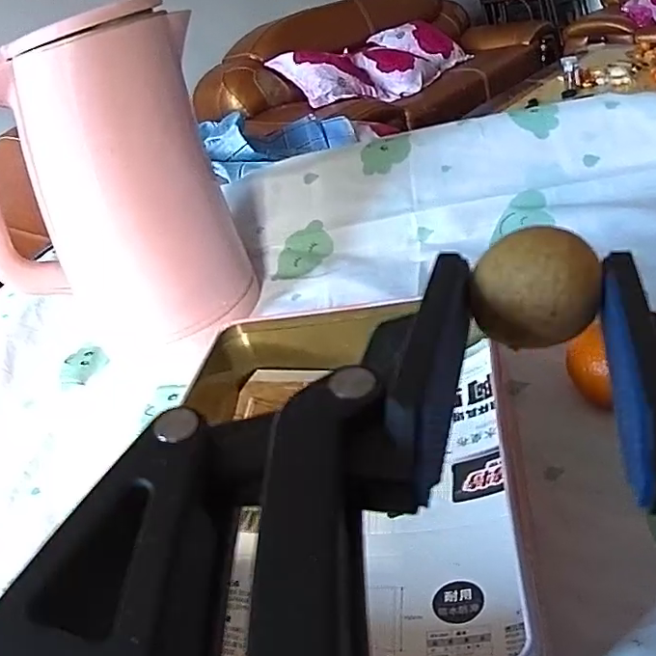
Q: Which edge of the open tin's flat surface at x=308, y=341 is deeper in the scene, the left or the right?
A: The left edge.
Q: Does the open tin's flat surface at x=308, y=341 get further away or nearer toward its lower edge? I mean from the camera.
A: Further away.
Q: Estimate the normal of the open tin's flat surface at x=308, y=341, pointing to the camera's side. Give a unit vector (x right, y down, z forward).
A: [-0.19, 0.59, -0.78]
